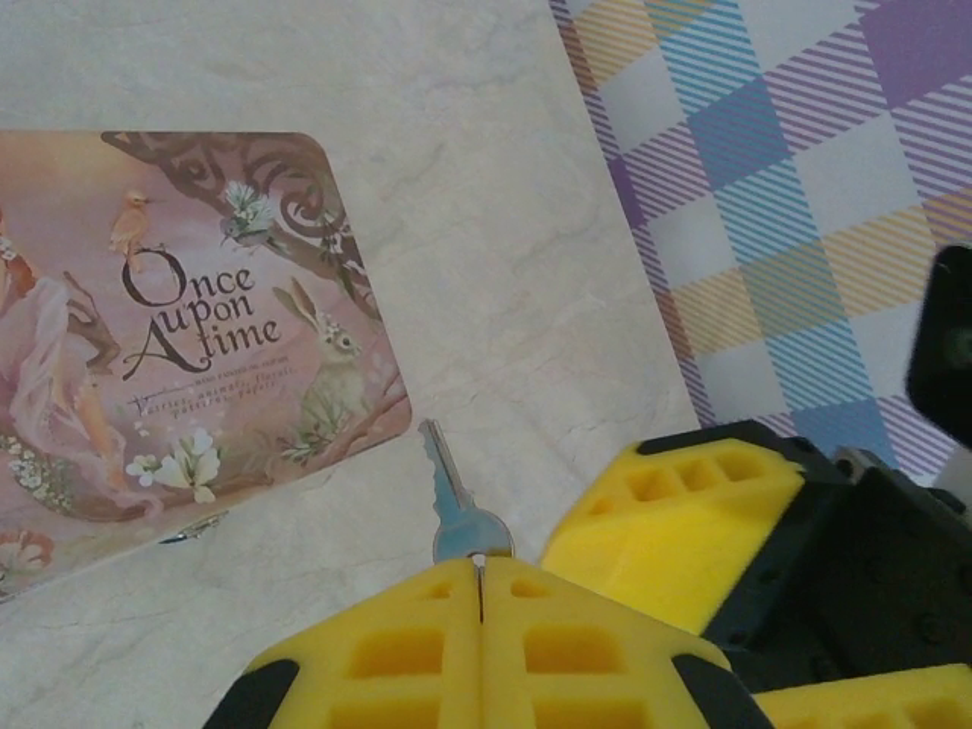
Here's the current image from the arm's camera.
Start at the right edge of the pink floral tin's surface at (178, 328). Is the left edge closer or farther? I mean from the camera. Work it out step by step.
Normal (right, down, forward): (0.64, -0.20, -0.74)
Result: Closer.
